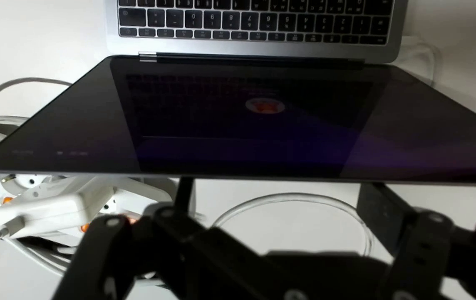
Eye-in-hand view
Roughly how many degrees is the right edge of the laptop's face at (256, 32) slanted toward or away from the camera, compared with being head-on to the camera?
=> away from the camera by 5 degrees
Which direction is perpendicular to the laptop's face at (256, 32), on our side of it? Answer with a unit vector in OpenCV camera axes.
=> (0.04, 0.24, -0.97)
